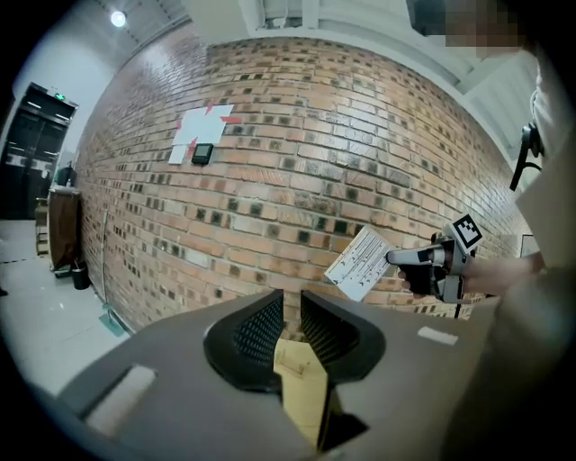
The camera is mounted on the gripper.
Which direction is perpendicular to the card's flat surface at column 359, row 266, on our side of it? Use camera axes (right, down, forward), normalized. [-0.39, -0.24, -0.89]
